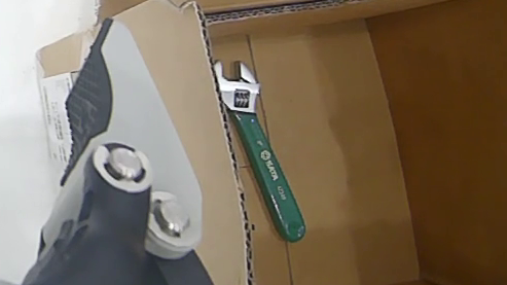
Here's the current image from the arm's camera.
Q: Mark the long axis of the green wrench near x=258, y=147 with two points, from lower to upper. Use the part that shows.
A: x=293, y=242 and x=224, y=61
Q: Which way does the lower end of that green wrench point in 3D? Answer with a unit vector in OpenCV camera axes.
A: x=0.27, y=0.94, z=0.18
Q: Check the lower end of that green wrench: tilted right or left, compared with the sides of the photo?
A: right
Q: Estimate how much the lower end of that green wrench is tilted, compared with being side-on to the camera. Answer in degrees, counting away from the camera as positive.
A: 11
